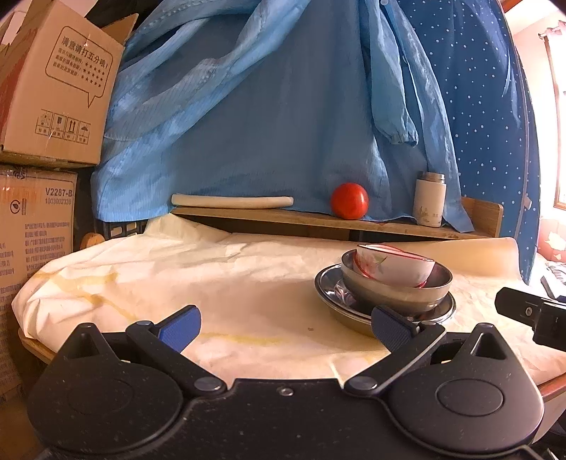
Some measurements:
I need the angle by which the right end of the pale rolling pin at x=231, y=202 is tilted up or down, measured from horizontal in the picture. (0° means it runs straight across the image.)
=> down by 1°
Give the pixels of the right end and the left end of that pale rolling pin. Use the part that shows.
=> x=293, y=204 and x=171, y=201
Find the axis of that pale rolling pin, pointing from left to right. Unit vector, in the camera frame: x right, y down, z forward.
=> (0.99, 0.03, 0.17)
